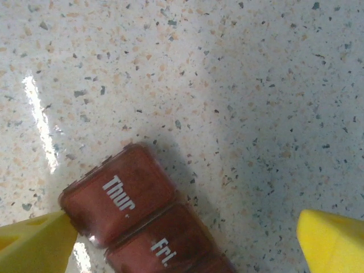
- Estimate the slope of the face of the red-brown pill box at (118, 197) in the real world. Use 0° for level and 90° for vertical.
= 3°.
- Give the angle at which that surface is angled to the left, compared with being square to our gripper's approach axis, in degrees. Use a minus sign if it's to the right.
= -8
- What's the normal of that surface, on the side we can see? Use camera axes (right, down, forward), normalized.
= [0.12, 0.05, -0.99]
